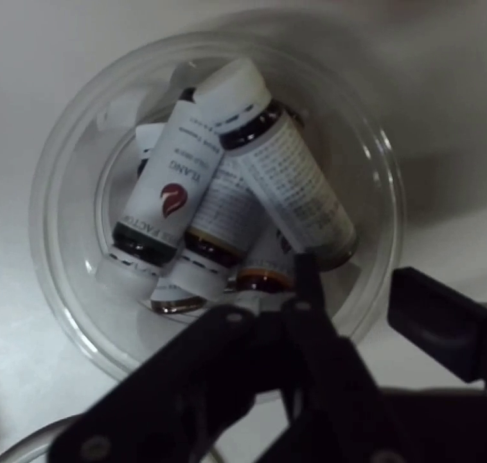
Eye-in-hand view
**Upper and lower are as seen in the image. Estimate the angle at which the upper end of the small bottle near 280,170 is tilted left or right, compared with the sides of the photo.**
36° left

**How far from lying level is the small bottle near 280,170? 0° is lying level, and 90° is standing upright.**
7°

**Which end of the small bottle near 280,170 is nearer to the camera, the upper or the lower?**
Upper

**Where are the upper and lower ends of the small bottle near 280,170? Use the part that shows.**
212,74 and 346,261

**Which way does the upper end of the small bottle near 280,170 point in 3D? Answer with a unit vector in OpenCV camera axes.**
x=-0.59, y=-0.75, z=-0.29

